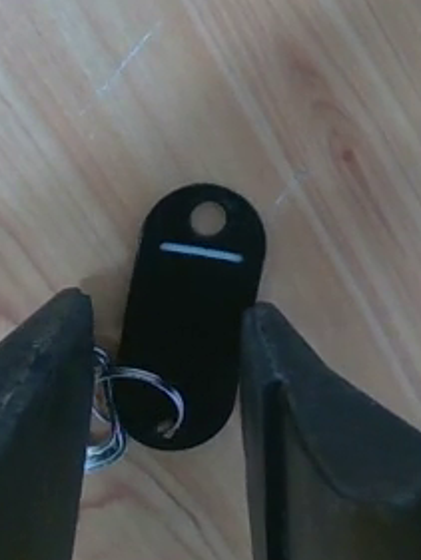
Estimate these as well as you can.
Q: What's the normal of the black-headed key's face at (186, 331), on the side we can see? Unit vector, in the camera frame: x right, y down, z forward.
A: [0.02, 0.29, -0.96]
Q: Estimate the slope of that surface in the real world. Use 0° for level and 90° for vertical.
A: 2 degrees
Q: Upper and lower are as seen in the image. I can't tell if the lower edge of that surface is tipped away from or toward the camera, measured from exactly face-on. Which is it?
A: away
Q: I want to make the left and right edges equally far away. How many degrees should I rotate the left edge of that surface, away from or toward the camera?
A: 0 degrees
